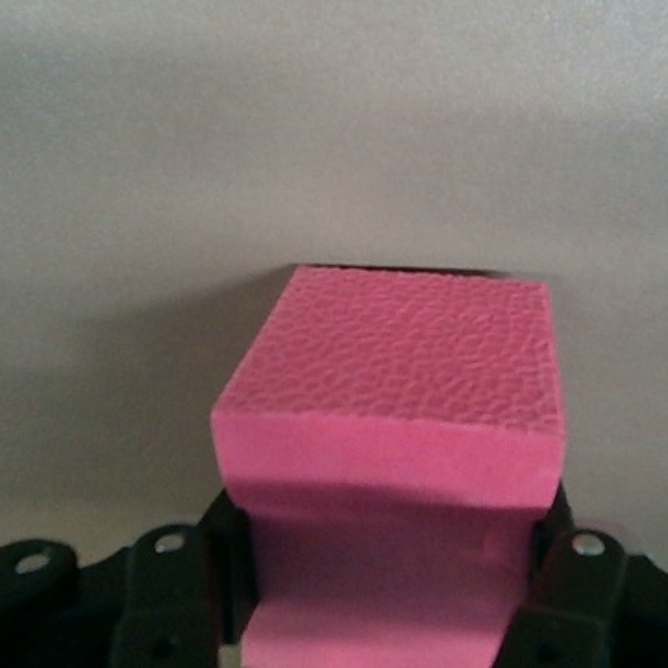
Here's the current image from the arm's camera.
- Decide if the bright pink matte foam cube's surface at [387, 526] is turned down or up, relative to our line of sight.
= down
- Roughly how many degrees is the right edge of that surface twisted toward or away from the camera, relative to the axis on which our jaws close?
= 1° toward
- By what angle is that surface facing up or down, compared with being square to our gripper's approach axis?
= 16° down
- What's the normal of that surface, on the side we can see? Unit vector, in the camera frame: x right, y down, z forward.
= (-0.15, 0.48, -0.86)
